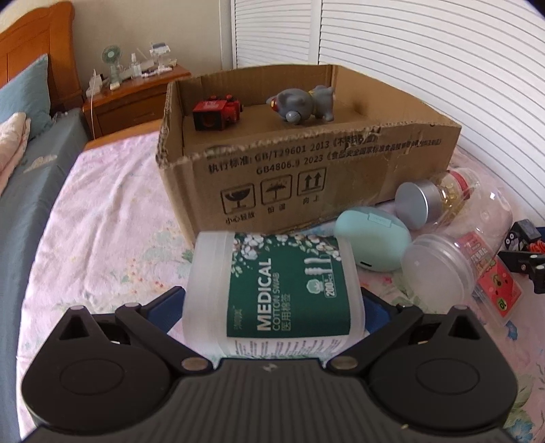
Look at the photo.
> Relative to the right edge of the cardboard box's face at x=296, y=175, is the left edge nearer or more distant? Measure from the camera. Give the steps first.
Normal (right, down, forward): x=0.34, y=0.66, z=-0.67
Result: nearer
